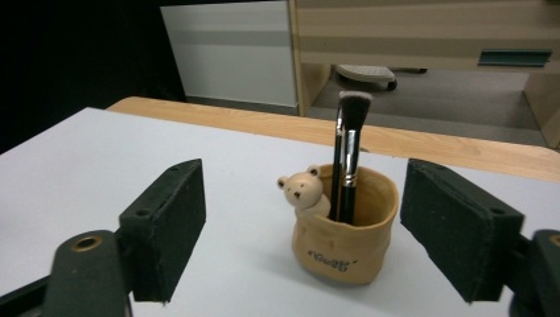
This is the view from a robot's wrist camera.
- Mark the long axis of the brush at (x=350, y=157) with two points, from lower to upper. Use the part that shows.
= (x=346, y=223) and (x=354, y=91)
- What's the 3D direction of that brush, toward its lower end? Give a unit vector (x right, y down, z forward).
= [-0.05, 1.00, 0.07]
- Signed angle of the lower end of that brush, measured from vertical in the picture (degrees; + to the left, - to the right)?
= 4
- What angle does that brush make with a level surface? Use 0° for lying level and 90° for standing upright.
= 55°
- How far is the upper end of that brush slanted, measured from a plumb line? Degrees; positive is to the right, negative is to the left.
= 1
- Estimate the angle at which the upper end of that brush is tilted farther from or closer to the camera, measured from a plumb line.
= farther by 35°
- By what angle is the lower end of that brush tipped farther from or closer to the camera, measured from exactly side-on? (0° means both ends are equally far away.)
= farther by 3°
